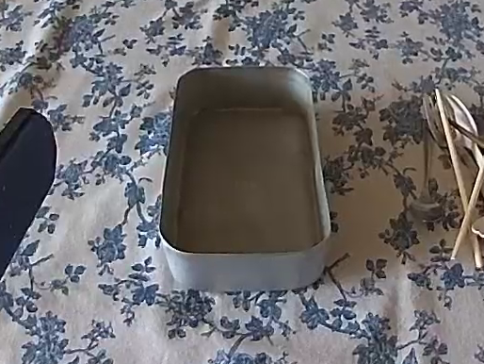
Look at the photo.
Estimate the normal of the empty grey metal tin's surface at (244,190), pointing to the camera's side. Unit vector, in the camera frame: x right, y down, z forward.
[-0.04, -0.62, -0.78]
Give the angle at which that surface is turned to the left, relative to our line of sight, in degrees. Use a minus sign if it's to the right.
3
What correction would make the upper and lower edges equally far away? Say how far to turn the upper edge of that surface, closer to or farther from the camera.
turn it 38 degrees closer to the camera
